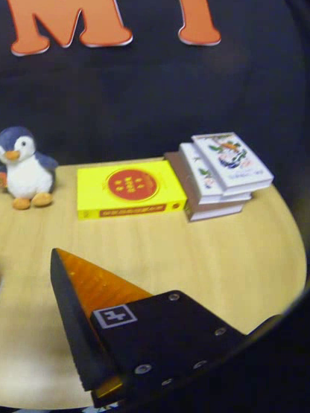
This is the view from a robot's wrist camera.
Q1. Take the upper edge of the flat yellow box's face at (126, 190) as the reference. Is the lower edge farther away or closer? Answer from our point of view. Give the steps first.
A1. Normal (right, down, forward): [0.15, -0.69, -0.71]
Result: Closer

